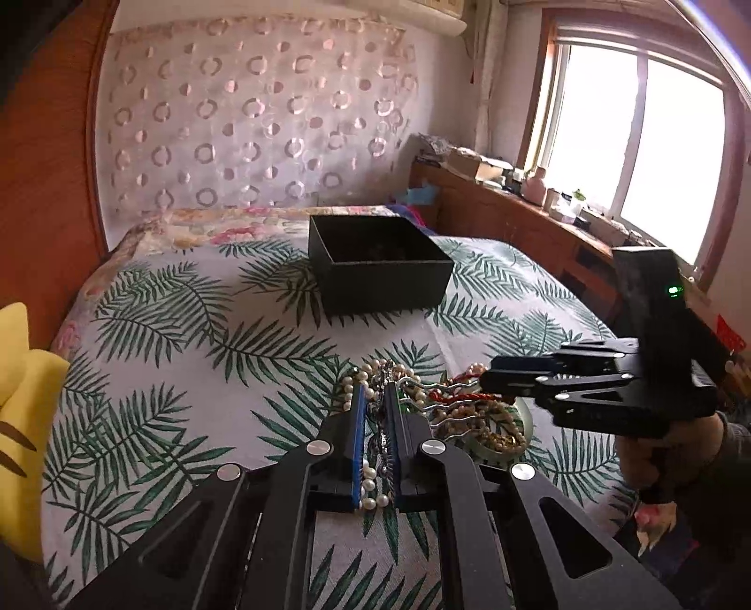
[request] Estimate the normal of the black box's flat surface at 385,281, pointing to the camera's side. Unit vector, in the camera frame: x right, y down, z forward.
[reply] (0.33, 0.60, -0.73)
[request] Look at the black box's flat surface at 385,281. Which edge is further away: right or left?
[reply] right
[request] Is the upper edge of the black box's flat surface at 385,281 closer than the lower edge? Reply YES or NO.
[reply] YES
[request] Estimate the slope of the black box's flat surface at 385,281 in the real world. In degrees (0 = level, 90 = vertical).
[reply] 90 degrees
